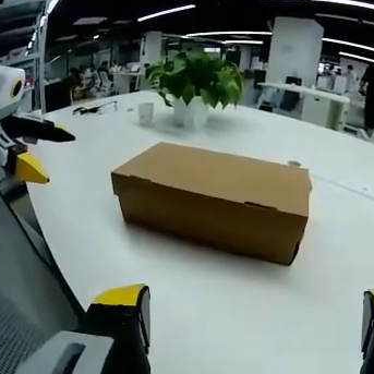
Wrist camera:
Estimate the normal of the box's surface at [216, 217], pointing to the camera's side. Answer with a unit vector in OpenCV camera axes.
[-0.44, 0.50, -0.75]
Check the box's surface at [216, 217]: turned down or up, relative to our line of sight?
Down
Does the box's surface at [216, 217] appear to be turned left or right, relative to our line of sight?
Left
